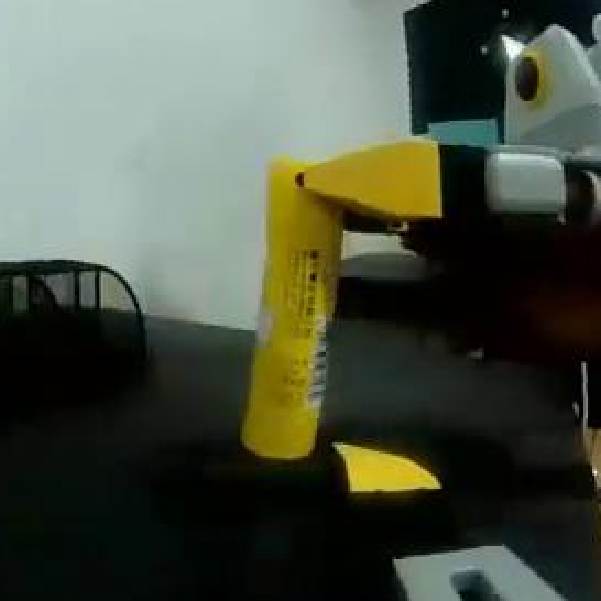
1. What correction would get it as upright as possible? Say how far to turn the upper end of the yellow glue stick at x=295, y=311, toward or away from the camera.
Turn it 1 degree toward the camera.
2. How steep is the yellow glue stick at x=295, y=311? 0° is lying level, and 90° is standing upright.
88 degrees.
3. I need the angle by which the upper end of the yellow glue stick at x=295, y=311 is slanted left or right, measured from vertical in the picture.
5 degrees right.
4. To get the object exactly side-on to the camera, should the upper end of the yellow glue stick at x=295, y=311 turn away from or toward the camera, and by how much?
Turn it 11 degrees away from the camera.
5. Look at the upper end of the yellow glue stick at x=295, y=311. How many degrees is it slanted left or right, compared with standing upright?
1 degree right.
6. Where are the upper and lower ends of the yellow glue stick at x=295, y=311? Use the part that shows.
x=301, y=162 and x=277, y=459
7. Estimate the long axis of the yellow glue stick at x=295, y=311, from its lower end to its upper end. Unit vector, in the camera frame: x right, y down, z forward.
x=0.07, y=-0.99, z=-0.14
